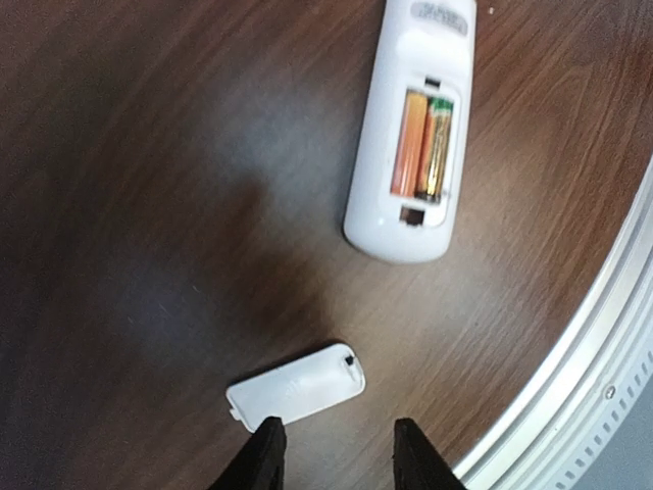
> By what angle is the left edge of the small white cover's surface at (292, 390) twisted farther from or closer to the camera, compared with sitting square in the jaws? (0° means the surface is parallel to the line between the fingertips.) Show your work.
Normal (right, down, forward): (0.07, 0.03, -1.00)
Line between the fingertips: (1.00, 0.00, -0.04)
Result: closer by 6°
